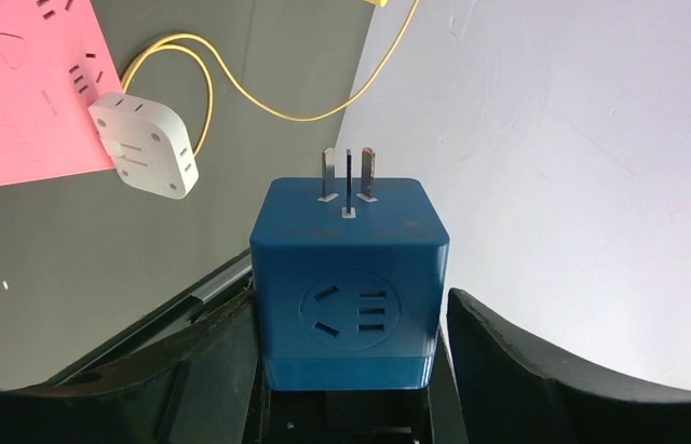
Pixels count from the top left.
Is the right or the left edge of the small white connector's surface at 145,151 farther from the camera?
Left

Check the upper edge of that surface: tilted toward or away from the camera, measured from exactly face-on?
Toward

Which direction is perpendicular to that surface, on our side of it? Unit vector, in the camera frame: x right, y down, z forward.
(-0.31, 0.70, -0.65)

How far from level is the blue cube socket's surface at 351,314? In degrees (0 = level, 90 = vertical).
66°

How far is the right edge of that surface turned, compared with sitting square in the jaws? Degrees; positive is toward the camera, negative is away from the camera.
-2

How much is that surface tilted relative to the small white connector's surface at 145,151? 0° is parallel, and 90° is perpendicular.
27°

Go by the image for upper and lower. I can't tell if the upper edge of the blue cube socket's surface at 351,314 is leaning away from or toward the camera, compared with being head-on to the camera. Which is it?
Toward

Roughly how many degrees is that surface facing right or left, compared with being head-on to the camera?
Right by 2°

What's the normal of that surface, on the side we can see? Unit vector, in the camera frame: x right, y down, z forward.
(0.01, 0.45, -0.89)

